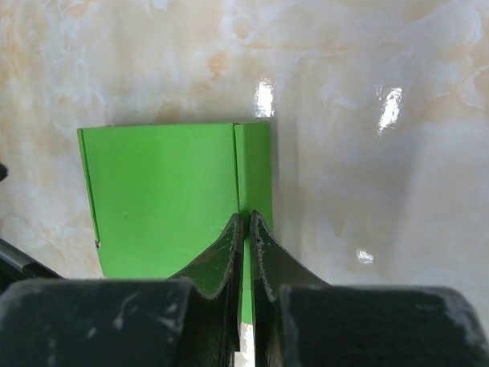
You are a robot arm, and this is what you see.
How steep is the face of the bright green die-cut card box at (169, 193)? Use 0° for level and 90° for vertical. 1°
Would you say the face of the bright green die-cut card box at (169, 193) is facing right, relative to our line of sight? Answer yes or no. No
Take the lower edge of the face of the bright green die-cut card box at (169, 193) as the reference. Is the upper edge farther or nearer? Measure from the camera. Nearer
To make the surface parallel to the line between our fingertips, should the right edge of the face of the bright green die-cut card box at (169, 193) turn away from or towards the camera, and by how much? Turn it away from the camera by 31°
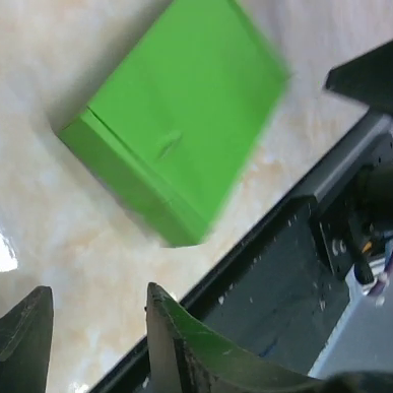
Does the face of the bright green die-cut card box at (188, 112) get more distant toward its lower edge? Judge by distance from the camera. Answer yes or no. No
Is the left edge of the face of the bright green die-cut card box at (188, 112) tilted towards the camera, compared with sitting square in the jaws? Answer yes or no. Yes
